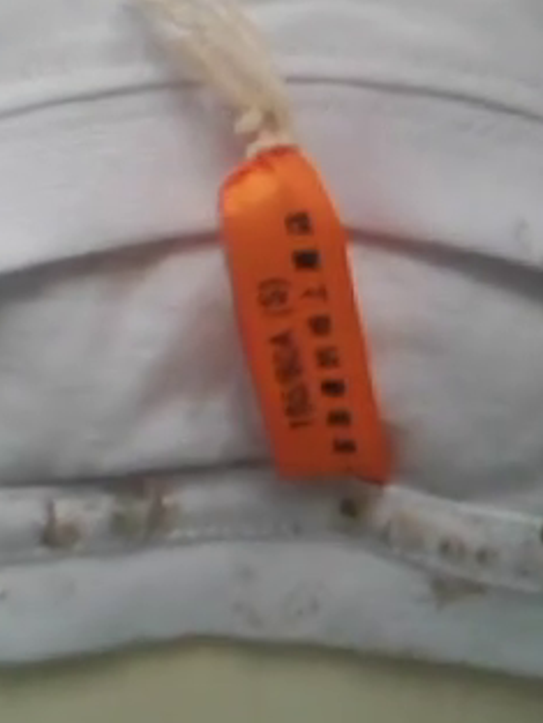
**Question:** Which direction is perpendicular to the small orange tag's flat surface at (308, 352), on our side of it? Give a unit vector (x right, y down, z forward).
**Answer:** [0.15, 0.67, -0.72]

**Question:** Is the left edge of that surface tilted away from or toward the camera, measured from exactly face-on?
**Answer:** toward

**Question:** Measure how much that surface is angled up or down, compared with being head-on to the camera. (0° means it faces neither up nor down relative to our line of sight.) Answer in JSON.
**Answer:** {"direction": "down", "degrees": 43}

